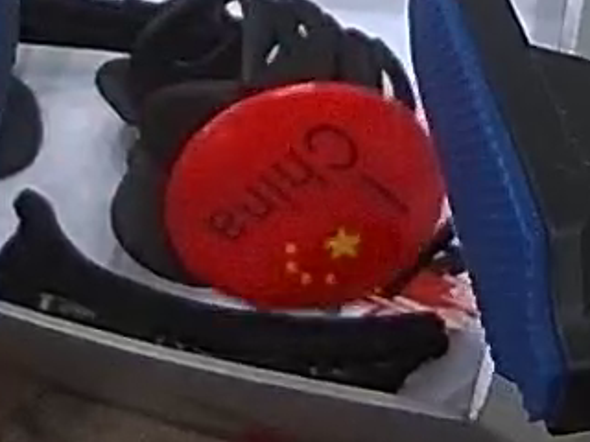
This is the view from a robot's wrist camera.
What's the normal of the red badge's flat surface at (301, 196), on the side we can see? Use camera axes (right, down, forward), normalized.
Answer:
[-0.07, 0.45, -0.89]
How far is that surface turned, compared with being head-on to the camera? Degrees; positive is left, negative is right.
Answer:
4
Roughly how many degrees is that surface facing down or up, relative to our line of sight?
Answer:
down by 25 degrees
